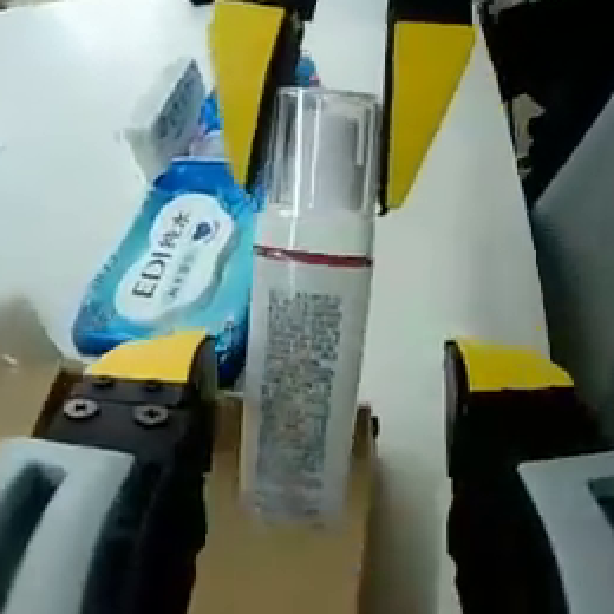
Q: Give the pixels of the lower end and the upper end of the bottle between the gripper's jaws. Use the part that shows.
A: (295, 520) and (320, 88)
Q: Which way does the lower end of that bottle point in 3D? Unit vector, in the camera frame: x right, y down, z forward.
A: (-0.06, 0.96, 0.26)
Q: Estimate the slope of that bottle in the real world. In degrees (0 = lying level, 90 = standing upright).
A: 45 degrees
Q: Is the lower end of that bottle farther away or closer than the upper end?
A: Farther away
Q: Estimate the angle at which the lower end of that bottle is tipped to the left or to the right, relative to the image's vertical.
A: 3 degrees to the left
